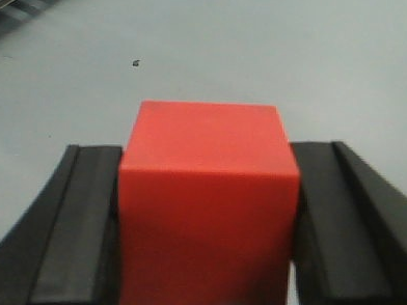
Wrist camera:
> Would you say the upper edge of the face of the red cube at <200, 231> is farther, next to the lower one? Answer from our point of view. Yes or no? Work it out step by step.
Normal (right, down, forward): x=0.00, y=0.57, z=-0.82
Result: no
